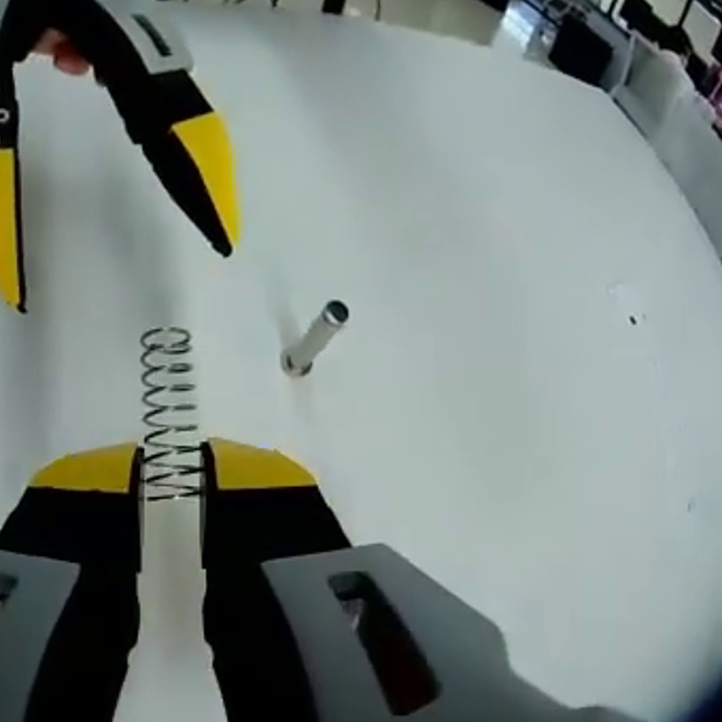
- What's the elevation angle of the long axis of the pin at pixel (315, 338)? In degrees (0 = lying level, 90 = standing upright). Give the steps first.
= Ends: upper (344, 303); lower (285, 372)
Axis, lower to upper (right, down, forward): x=0.44, y=-0.37, z=-0.82
Up: x=0.42, y=-0.39, z=-0.82
Result: 88 deg
